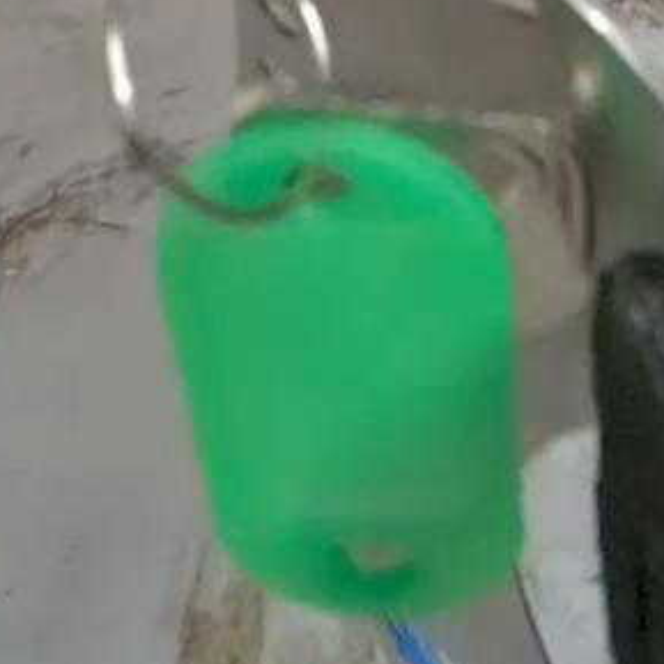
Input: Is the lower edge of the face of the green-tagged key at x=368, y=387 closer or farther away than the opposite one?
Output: farther away
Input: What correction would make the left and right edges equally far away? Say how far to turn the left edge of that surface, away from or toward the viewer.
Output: turn it toward the viewer by 5°
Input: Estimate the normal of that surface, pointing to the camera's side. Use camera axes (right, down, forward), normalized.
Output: [-0.08, 0.65, -0.75]
